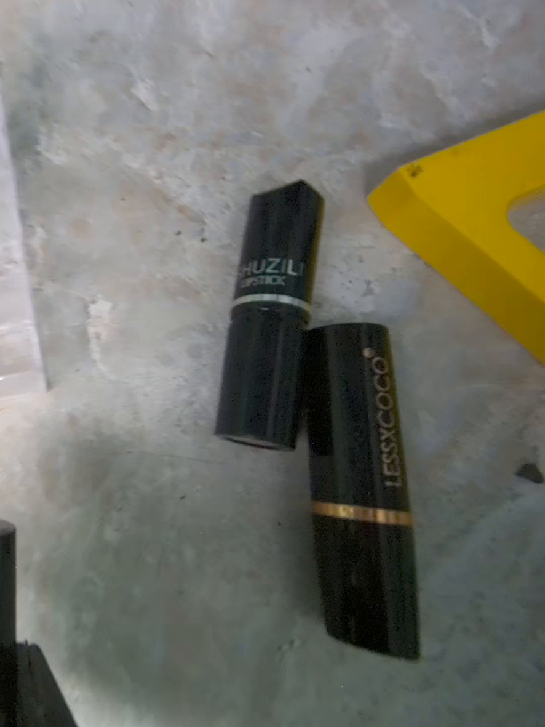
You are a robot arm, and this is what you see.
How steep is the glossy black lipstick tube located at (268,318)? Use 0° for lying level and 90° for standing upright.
1°
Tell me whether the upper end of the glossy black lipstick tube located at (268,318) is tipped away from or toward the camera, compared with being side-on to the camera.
away
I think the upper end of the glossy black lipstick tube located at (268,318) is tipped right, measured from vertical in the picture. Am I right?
yes
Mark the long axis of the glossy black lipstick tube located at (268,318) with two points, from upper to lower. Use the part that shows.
(290,182) and (248,444)
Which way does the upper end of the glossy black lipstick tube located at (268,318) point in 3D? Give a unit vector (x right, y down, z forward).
[0.14, -0.98, 0.16]
